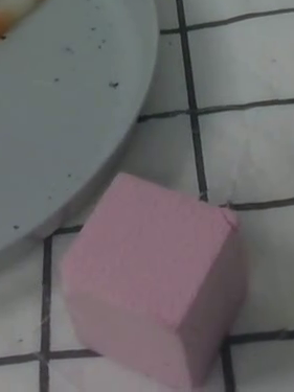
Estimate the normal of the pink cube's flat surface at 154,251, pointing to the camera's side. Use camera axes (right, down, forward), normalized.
[-0.18, -0.56, -0.81]

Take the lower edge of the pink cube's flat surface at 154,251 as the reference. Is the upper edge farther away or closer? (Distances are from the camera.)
farther away

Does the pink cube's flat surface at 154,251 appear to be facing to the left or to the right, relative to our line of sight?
left

